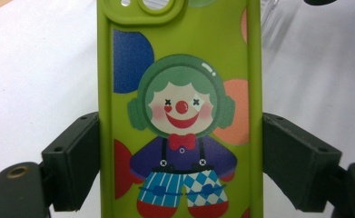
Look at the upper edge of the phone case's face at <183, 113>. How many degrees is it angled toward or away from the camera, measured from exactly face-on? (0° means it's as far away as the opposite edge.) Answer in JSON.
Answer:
{"direction": "toward", "degrees": 1}
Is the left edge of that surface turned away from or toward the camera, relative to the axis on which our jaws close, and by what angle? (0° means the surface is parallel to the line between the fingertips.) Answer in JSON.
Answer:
{"direction": "none", "degrees": 0}
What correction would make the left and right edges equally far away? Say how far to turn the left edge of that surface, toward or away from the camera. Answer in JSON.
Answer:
{"turn": "away", "degrees": 6}
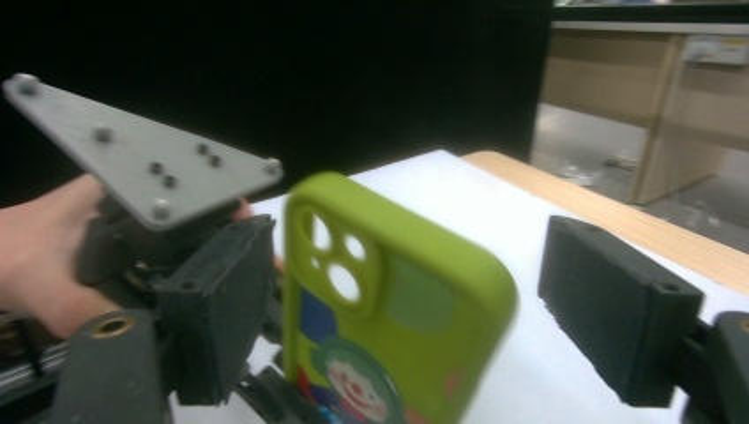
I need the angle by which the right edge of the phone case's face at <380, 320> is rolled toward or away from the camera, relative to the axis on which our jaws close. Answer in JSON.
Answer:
{"direction": "toward", "degrees": 34}
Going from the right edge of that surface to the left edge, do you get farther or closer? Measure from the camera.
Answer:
Farther
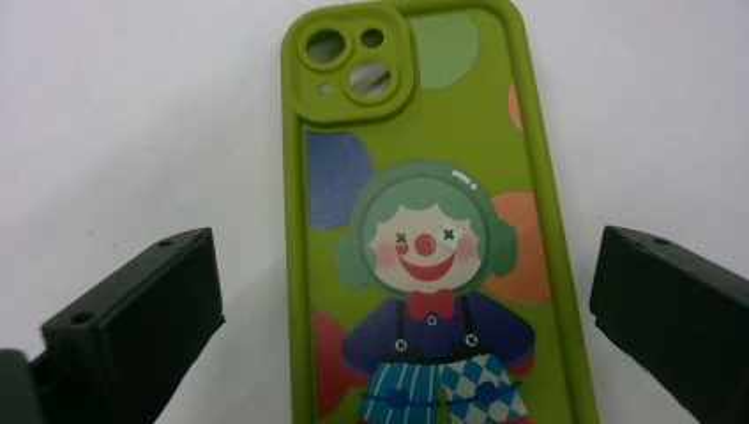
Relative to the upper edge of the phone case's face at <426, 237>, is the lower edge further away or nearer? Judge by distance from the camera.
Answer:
Nearer
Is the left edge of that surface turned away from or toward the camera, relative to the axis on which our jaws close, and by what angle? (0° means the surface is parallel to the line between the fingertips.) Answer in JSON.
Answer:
{"direction": "away", "degrees": 4}
